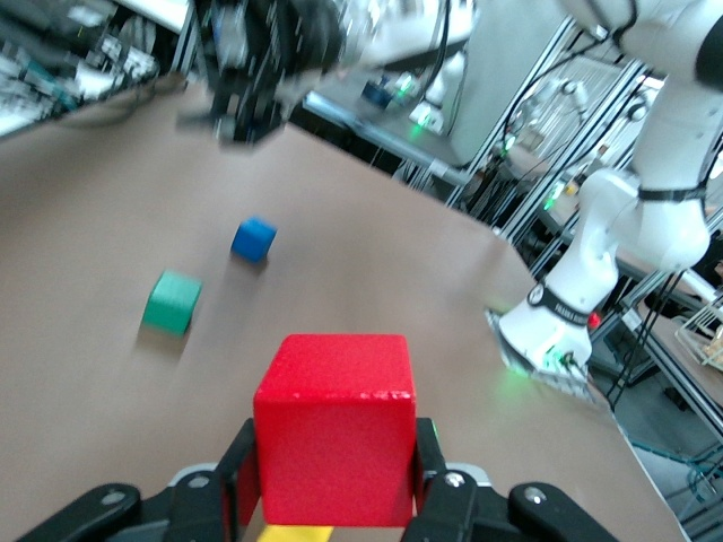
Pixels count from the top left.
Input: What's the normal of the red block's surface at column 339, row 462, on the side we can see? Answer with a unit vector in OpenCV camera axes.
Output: (-0.03, 0.20, -0.98)
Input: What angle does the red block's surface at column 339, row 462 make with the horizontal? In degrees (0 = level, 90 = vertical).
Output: 73 degrees
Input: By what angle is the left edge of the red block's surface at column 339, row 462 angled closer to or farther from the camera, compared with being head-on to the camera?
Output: 5 degrees farther from the camera
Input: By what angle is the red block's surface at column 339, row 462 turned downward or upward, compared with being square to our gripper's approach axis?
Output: 7 degrees downward
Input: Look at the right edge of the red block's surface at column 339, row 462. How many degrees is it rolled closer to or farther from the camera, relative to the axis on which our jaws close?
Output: 2 degrees closer to the camera
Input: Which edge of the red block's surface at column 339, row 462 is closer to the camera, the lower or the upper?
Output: The upper edge
